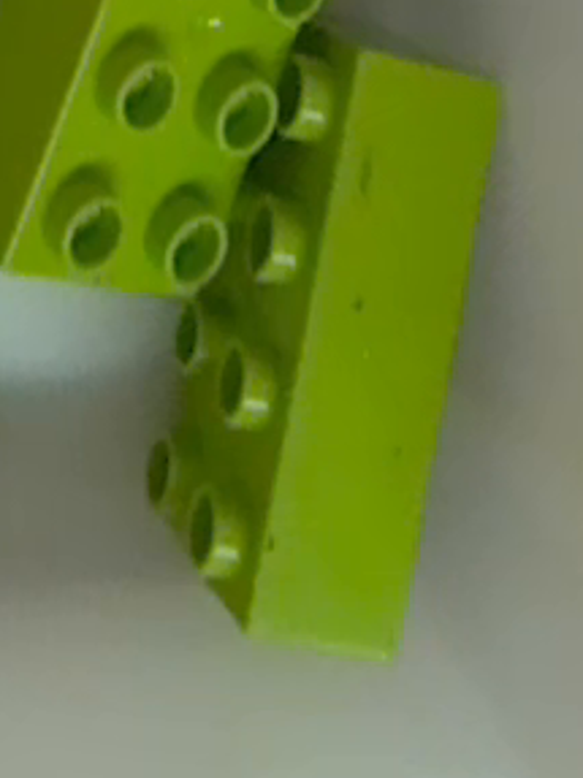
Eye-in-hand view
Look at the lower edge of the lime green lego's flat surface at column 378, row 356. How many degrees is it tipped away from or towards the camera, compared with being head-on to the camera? 19° away
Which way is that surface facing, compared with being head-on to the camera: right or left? Right
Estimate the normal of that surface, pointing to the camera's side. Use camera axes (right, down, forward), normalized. x=0.36, y=0.31, z=-0.88
